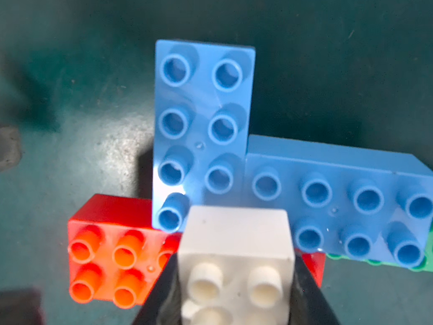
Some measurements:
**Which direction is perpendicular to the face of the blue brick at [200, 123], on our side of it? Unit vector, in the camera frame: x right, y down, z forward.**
x=-0.09, y=0.35, z=-0.93

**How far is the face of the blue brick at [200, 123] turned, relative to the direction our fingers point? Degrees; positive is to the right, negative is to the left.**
-4

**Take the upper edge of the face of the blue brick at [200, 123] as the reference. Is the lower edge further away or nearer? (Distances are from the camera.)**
Further away.

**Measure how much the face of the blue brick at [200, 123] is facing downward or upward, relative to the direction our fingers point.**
15° upward.

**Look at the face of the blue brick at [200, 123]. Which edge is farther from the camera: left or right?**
The left edge.

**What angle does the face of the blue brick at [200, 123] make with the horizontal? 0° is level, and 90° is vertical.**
3°.

